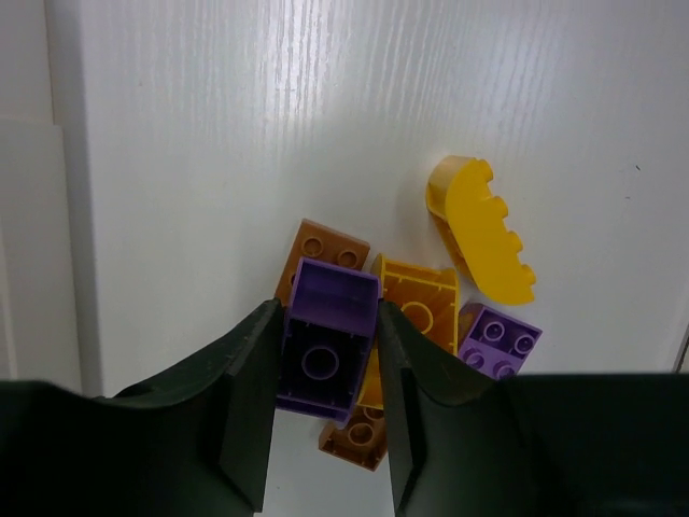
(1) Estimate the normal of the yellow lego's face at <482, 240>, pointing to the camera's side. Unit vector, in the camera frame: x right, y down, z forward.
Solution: x=0.08, y=0.23, z=-0.97
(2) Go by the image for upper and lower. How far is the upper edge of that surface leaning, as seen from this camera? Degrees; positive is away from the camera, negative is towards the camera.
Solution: -12
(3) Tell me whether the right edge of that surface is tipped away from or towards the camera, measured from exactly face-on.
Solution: Away.
